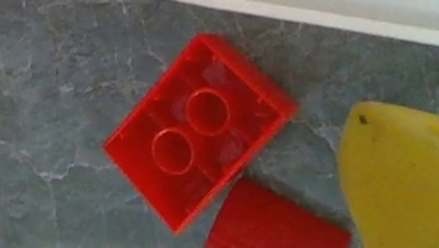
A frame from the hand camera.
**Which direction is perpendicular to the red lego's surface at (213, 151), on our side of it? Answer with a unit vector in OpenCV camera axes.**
[-0.30, 0.08, -0.95]

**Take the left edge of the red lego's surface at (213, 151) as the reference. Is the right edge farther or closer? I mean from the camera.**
Closer.

